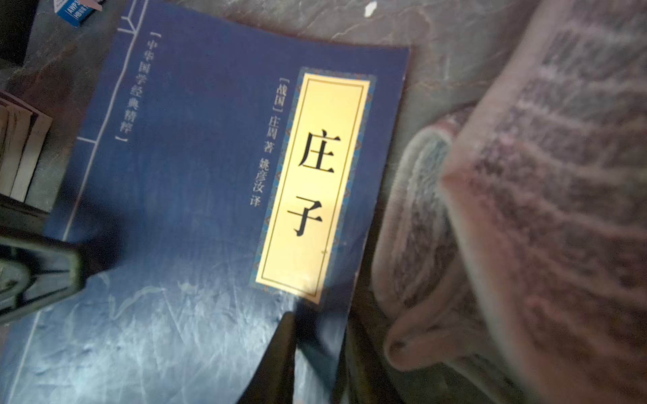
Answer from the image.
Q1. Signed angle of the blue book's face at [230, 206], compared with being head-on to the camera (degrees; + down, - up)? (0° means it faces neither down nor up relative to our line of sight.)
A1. -3

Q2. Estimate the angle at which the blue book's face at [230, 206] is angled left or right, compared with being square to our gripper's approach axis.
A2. Left by 13°

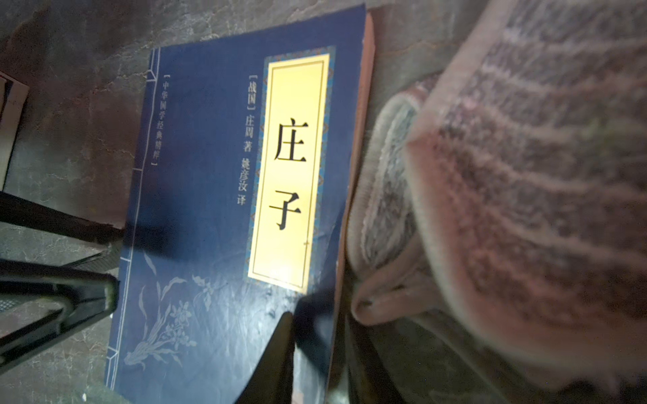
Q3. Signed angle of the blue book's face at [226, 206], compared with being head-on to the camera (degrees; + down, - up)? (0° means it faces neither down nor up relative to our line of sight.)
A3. -1

